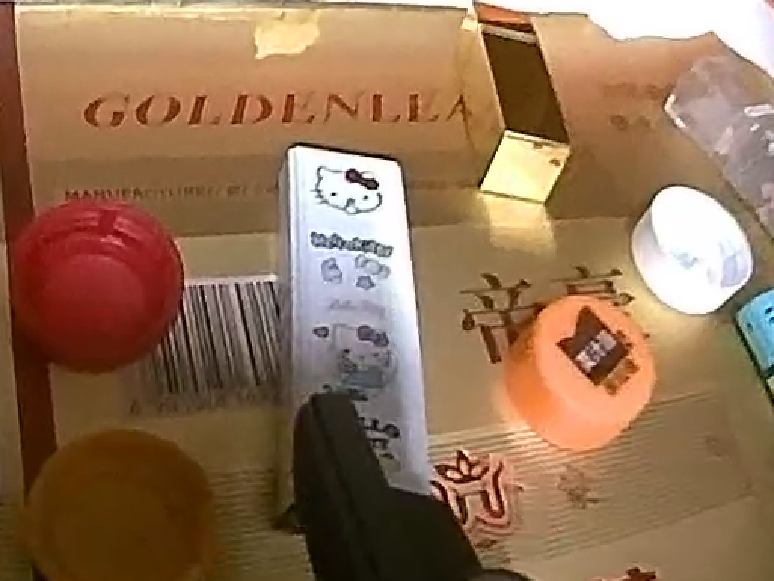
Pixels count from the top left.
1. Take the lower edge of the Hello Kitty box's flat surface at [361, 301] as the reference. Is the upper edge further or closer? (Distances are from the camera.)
Further.
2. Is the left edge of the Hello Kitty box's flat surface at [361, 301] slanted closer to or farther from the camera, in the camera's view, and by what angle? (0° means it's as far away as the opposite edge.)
Closer by 22 deg.
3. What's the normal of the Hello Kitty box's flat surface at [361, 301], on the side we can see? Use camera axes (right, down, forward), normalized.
x=0.34, y=-0.53, z=-0.78
